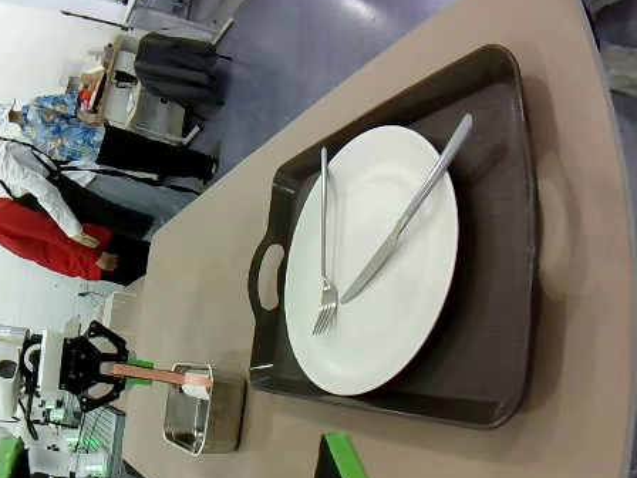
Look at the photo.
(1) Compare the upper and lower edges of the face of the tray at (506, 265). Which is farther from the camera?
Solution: Upper.
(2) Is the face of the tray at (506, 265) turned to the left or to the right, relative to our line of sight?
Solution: Left.
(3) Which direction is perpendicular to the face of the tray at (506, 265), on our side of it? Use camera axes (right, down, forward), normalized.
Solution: x=-0.78, y=-0.23, z=-0.59
